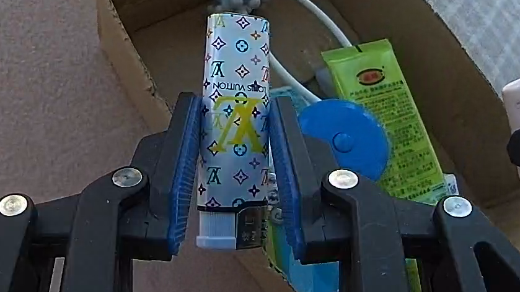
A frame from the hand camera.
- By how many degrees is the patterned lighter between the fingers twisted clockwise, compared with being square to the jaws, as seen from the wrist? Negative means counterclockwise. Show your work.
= Ends: upper x=237, y=13; lower x=229, y=250
Axis, lower to upper (right, down, forward): x=0.02, y=-0.99, z=0.11
Fingers: x=-0.07, y=-0.60, z=0.80
Result: 3
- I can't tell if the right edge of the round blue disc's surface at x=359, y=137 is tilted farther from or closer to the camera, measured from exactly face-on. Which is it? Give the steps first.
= Normal (right, down, forward): x=0.17, y=-0.36, z=-0.92
Result: farther from the camera
